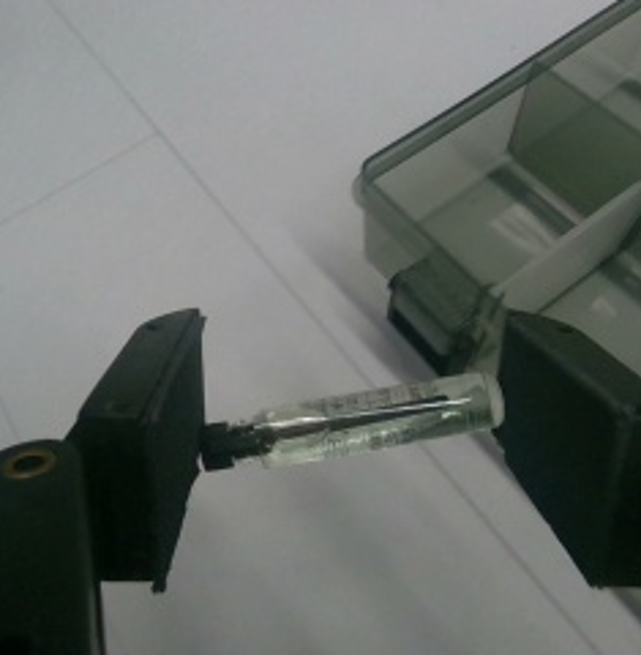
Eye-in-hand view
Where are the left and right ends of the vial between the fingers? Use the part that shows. (204,453) and (501,397)
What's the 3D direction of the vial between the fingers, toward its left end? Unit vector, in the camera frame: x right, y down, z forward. [-0.98, 0.17, -0.10]
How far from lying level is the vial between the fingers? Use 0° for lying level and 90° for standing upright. 4°
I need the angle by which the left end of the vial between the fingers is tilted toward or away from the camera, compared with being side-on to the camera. toward the camera by 7°
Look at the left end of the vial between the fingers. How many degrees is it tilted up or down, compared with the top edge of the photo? down by 11°
